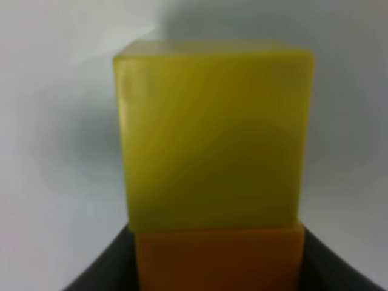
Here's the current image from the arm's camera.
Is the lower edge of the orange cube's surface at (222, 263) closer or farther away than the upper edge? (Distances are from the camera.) Farther away
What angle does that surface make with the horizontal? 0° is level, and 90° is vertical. 4 degrees
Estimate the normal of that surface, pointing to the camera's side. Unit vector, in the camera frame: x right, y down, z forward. [0.02, 0.31, -0.95]
